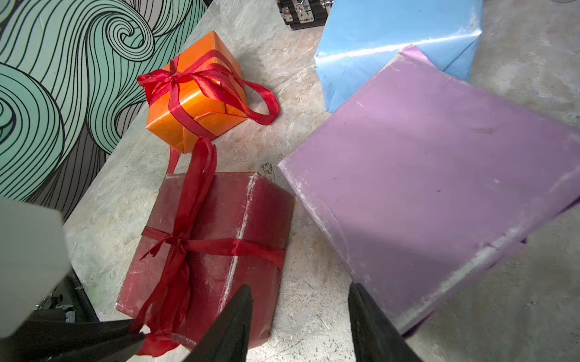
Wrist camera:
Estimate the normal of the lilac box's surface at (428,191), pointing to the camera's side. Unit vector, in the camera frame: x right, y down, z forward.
[-0.41, -0.40, -0.82]
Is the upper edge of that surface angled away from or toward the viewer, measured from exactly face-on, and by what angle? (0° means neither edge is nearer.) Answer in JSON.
{"direction": "away", "degrees": 21}
